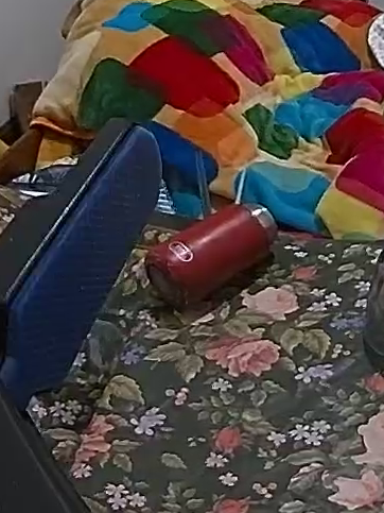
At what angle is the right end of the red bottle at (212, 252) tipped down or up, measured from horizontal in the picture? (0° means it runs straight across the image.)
Up by 30 deg.
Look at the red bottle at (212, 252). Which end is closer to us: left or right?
Left.
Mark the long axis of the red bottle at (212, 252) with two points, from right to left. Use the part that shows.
(272, 216) and (152, 287)
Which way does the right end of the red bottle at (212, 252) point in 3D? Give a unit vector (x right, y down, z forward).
(0.77, -0.47, 0.44)
